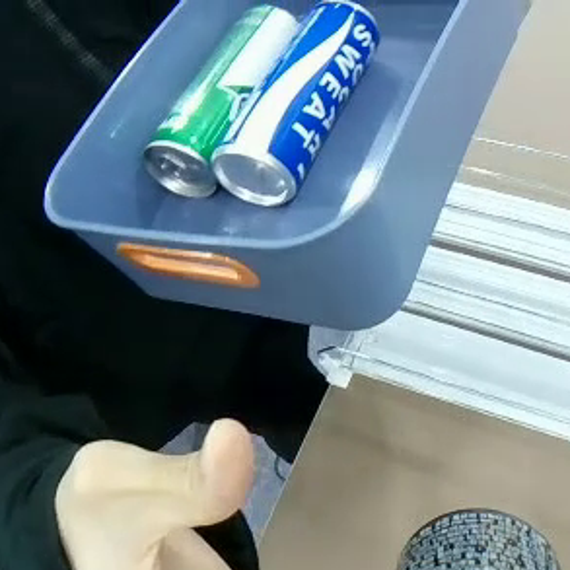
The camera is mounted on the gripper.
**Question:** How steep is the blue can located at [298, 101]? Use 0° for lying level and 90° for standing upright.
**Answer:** 1 deg

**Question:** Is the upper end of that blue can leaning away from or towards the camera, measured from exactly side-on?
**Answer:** Away

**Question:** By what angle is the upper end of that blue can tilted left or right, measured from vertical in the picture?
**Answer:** Right by 33 deg

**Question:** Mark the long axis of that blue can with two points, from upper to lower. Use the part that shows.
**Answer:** [362, 7] and [240, 198]

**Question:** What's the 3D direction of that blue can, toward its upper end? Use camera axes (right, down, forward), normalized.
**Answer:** (0.40, -0.85, 0.34)

